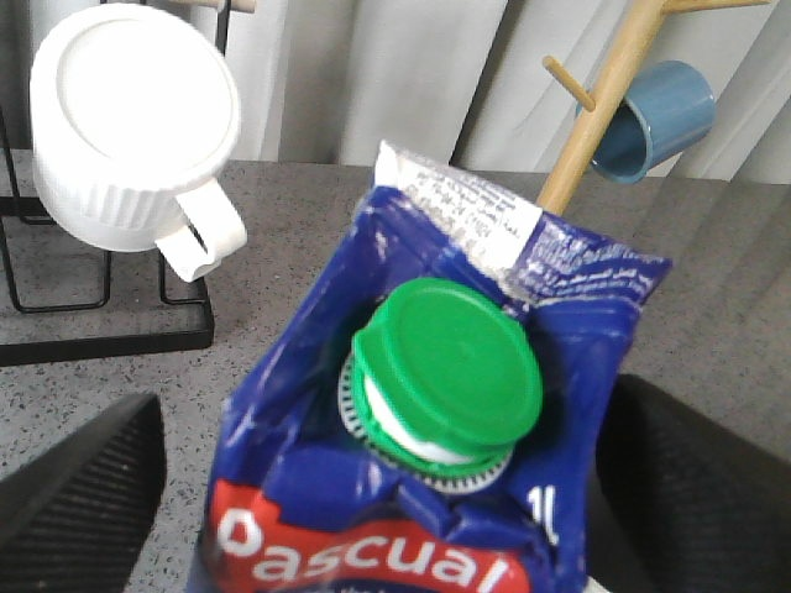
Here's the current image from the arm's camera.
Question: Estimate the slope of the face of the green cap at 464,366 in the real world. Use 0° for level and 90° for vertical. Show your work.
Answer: Normal (right, down, forward): (0.39, -0.63, -0.67)
Up: (0.24, -0.74, -0.62)
Result: 11°.

